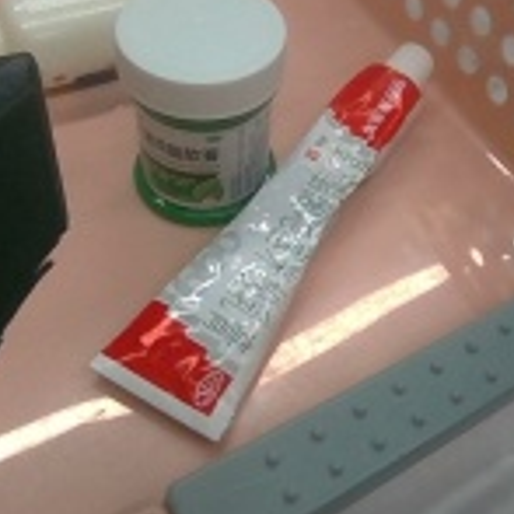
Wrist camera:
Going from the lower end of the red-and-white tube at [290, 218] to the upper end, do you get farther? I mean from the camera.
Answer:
yes
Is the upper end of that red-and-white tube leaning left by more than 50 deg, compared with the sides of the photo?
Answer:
no
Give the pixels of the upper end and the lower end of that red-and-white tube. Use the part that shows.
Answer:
[416, 45] and [152, 407]
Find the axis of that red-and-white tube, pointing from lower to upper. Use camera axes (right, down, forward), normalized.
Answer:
(0.54, -0.73, 0.42)
